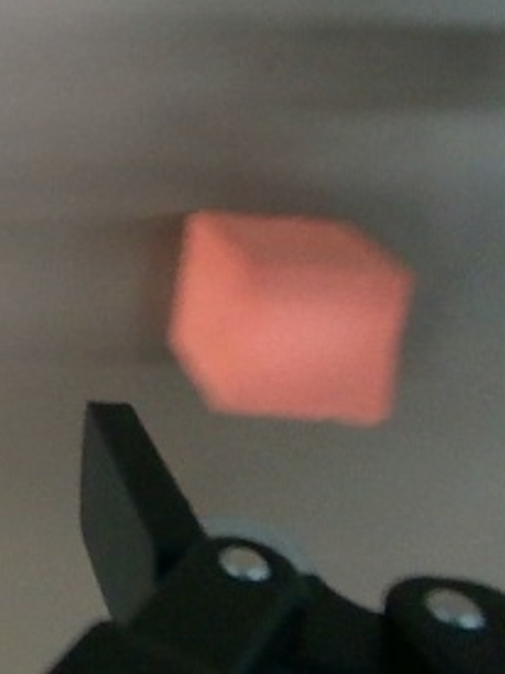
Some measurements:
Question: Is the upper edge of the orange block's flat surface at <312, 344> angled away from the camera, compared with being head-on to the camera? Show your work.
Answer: Normal (right, down, forward): (0.33, 0.42, -0.85)
Result: no

